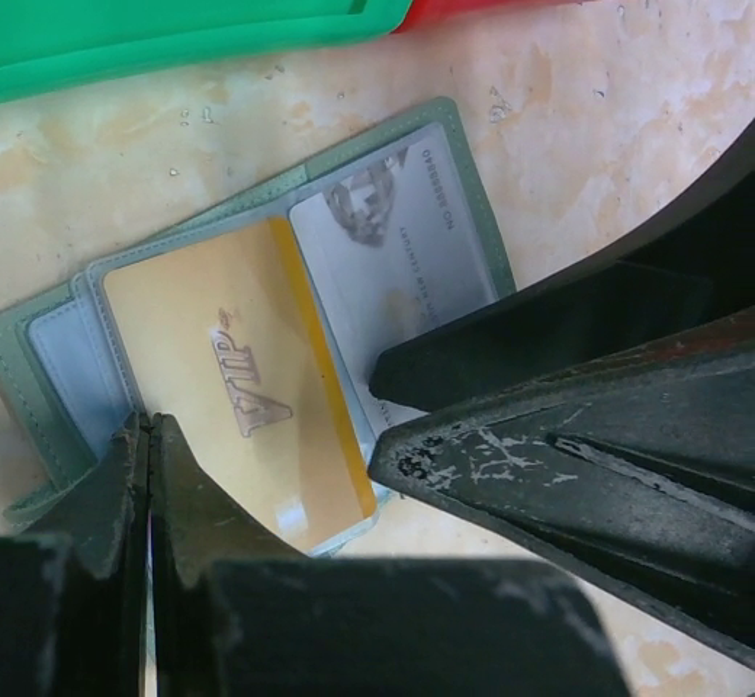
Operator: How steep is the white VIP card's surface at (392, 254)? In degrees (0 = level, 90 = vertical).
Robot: 5°.
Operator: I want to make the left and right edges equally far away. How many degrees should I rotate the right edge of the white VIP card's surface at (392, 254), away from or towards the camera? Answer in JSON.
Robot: {"turn": "towards", "degrees": 42}
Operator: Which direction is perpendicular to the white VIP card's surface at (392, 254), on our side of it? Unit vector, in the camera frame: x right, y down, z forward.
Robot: x=0.65, y=-0.06, z=-0.76
